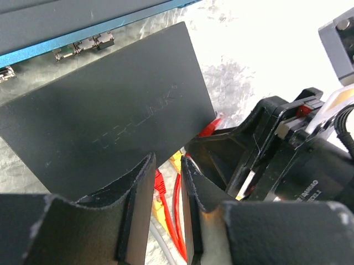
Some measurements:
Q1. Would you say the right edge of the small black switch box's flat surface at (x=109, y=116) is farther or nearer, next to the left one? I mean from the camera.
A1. farther

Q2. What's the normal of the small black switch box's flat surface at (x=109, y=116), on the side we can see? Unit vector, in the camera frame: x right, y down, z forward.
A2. x=0.64, y=0.14, z=-0.76

